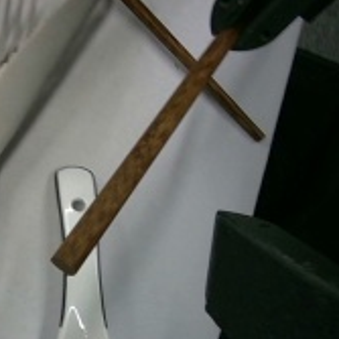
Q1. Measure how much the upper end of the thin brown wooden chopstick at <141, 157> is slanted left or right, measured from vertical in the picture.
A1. 35° right

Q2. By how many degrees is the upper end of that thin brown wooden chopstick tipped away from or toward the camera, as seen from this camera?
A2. 40° away

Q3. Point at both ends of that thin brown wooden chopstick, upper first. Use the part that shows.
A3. <233, 28> and <60, 269>

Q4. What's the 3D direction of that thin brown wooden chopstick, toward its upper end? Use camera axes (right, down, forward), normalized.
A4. [0.43, -0.68, 0.59]

